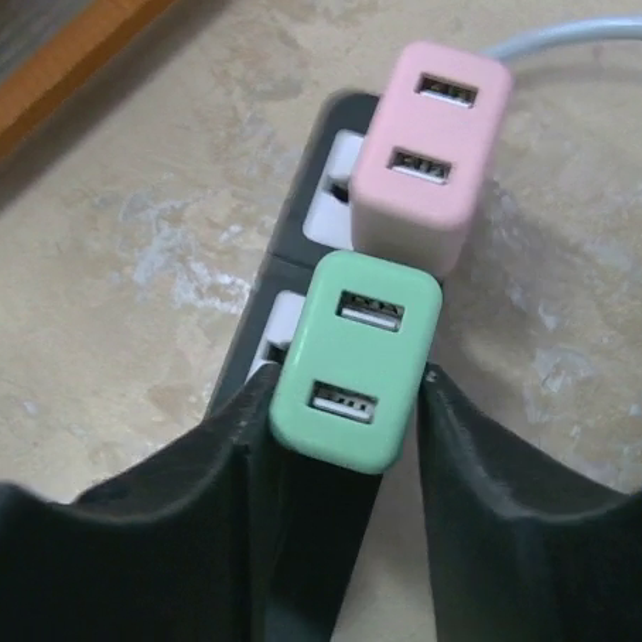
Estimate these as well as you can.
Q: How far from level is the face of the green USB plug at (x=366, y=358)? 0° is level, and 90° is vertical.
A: 12°
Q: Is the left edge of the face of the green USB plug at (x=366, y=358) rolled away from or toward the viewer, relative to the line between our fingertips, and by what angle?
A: 1° toward the viewer
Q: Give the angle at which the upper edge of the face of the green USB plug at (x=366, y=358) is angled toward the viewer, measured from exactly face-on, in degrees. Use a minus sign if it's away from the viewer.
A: -8
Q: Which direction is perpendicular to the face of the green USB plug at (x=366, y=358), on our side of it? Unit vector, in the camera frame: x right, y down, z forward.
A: (-0.05, -0.20, -0.98)
